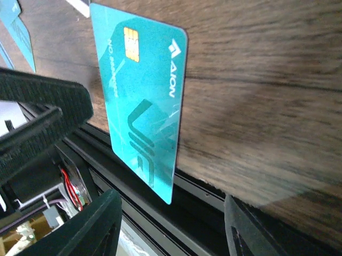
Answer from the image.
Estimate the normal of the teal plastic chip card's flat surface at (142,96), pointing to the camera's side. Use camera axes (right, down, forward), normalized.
x=-0.71, y=0.41, z=-0.58
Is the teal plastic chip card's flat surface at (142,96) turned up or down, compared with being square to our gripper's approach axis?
down
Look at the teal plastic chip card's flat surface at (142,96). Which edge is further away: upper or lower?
the lower edge
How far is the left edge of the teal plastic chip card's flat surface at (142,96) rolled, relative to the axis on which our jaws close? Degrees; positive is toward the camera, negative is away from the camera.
-45
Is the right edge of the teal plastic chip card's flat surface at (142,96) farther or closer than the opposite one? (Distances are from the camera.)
closer
